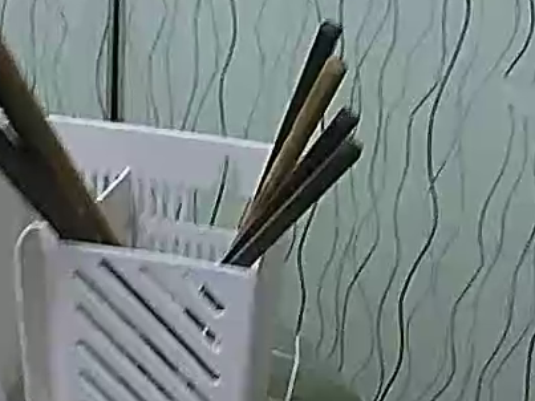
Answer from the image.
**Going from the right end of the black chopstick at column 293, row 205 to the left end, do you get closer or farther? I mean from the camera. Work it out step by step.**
Ends: left column 228, row 267; right column 358, row 144
Axis, right to left (right, down, forward): (-0.42, 0.44, 0.79)
Result: farther

